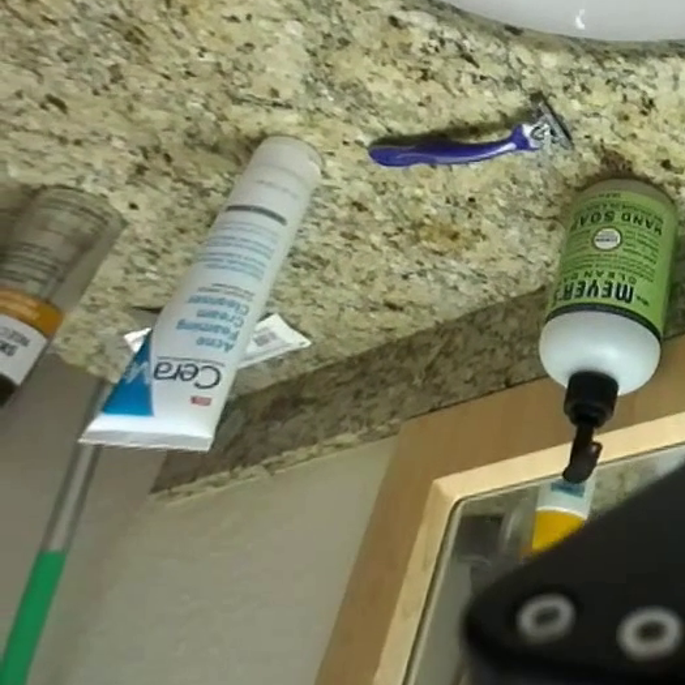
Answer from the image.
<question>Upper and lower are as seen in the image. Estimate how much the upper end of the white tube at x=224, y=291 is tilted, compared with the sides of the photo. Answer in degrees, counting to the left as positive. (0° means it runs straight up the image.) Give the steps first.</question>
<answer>Ends: upper x=300, y=140; lower x=140, y=457
Result: -27</answer>
